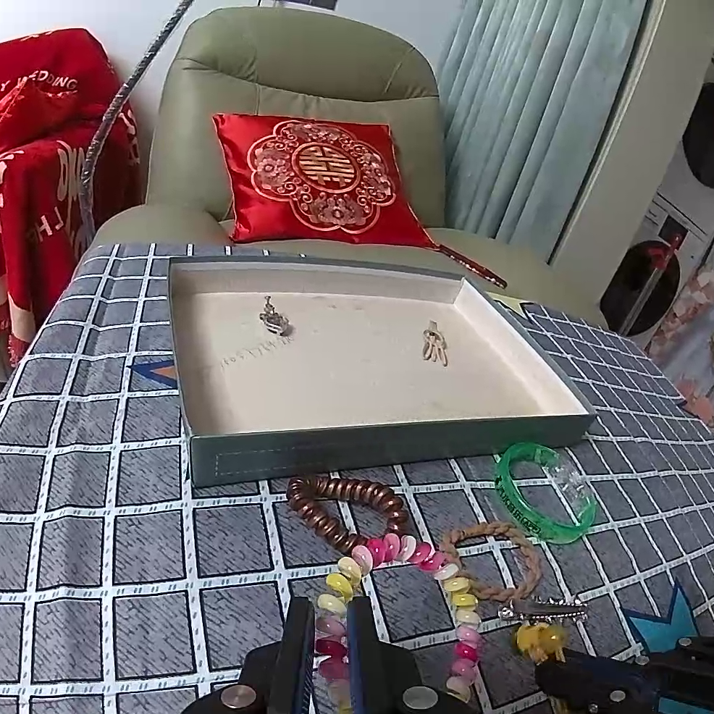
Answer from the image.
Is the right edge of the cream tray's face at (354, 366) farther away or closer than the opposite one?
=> Farther away.
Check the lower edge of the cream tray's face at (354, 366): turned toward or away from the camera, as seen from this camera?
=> Toward.
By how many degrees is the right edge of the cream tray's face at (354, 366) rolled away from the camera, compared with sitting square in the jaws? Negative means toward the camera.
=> 12
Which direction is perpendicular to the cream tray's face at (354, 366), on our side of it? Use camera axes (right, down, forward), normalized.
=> (0.26, -0.81, -0.53)
